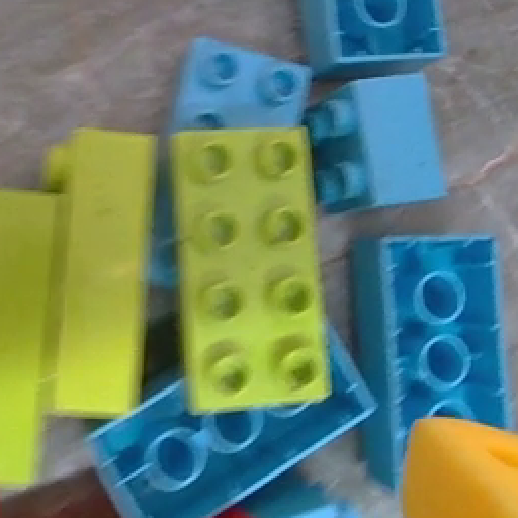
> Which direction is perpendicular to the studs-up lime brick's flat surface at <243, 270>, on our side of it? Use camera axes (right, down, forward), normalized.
(0.29, -0.02, -0.96)
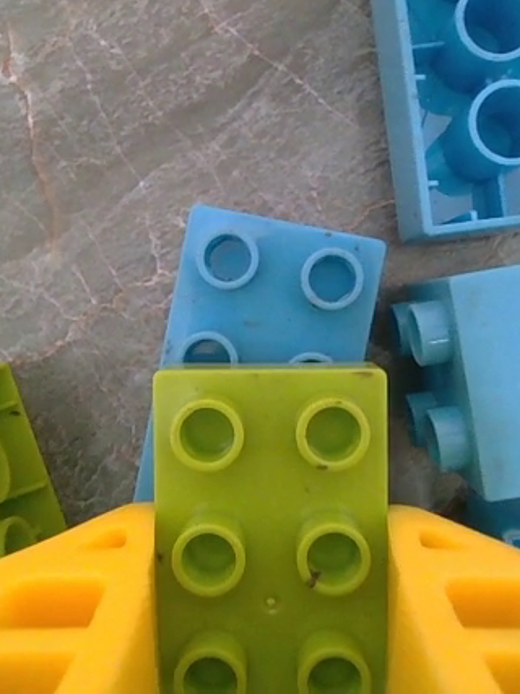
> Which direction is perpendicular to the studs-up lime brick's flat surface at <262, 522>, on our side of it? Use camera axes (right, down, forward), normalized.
(-0.03, 0.04, -1.00)
